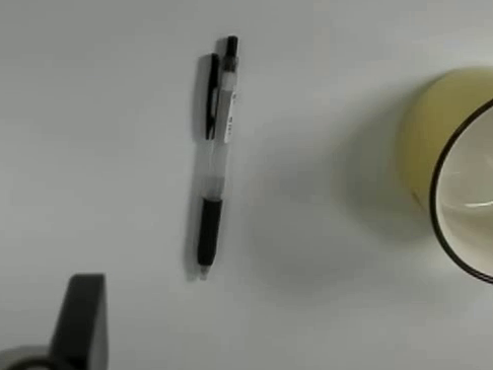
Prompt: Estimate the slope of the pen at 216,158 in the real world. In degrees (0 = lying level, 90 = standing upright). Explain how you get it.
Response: Ends: upper 227,35; lower 205,278
Axis, lower to upper (right, down, forward): [0.10, -0.96, -0.26]
Up: [0.05, 0.30, -0.95]
Result: 2°

